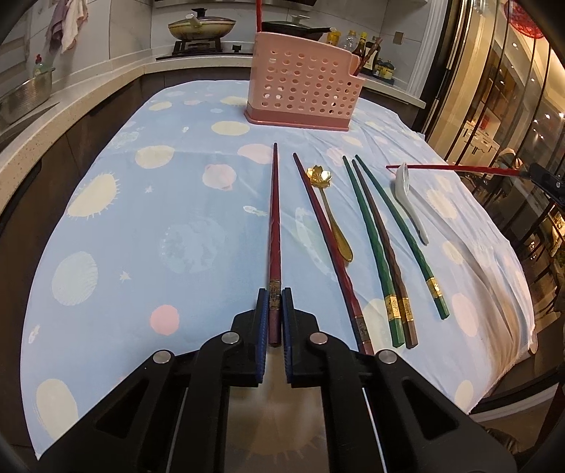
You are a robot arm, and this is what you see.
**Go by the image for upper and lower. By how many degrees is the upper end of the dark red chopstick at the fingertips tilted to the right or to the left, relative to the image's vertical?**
0 deg

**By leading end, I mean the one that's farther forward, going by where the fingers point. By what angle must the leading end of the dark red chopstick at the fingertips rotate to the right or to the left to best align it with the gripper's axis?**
turn it left by 1 deg

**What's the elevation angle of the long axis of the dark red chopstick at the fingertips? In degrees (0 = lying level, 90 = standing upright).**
4 deg

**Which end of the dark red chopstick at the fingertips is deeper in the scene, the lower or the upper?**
upper

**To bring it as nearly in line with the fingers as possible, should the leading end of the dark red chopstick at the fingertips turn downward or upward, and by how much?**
turn it down by 31 deg

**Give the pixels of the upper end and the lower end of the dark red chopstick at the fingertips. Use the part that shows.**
275,143 and 274,347

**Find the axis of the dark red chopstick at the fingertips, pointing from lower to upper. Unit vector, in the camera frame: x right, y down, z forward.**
(-0.02, -0.73, 0.69)

